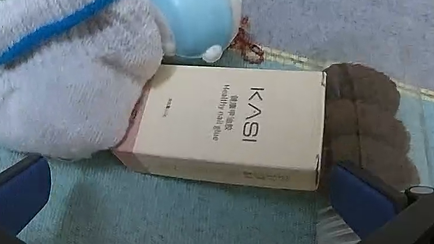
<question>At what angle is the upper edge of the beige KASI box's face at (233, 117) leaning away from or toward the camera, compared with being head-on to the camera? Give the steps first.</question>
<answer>Normal (right, down, forward): x=-0.14, y=-0.41, z=-0.90
Result: away by 25 deg</answer>
